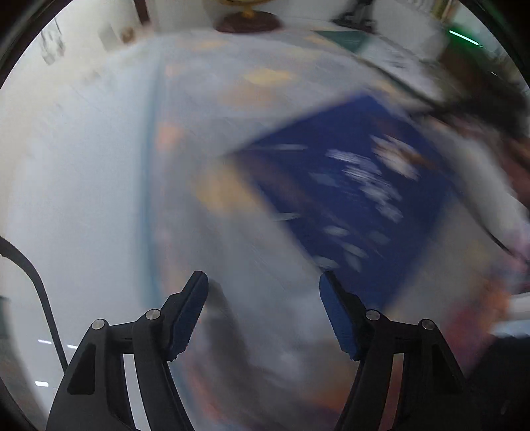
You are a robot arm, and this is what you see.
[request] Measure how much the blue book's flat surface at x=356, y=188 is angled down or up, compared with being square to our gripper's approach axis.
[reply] up by 31°
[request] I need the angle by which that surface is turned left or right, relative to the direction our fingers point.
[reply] right by 2°
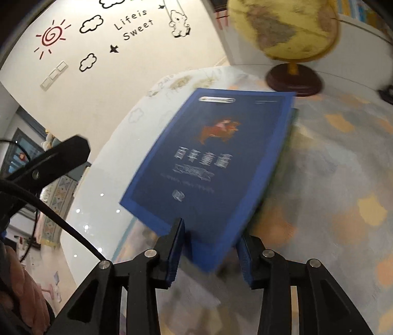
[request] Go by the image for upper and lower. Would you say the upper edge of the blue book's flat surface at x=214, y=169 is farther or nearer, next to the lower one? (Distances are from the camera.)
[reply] farther
